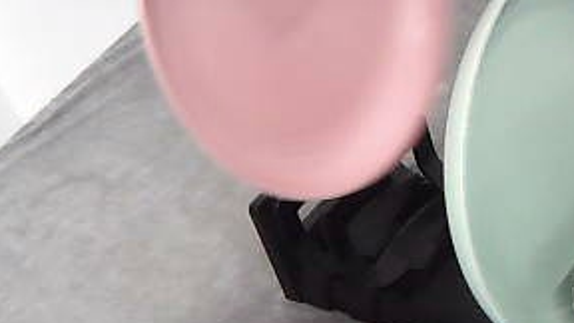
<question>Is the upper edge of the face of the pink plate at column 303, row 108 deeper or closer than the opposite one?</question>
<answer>deeper</answer>
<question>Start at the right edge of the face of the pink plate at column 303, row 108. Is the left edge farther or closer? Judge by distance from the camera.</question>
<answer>farther</answer>
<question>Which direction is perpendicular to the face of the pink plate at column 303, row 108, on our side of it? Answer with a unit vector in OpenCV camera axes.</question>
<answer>(-0.38, -0.09, -0.92)</answer>
